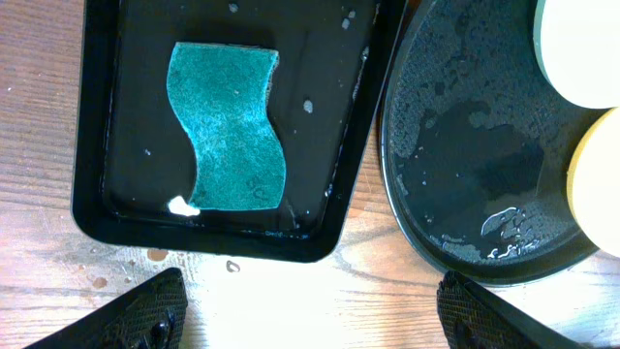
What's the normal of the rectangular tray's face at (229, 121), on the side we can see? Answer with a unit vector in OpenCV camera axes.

[0.25, 0.28, -0.93]

